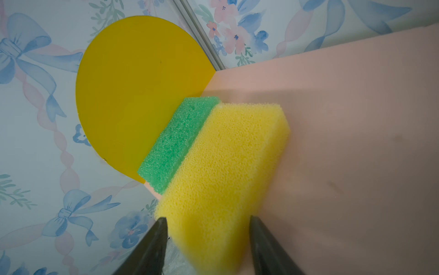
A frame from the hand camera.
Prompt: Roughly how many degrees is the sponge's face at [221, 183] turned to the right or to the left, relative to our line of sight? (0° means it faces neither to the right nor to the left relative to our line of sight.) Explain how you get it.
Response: Normal (right, down, forward): x=-0.46, y=-0.51, z=-0.72
Result: 28 degrees to the left

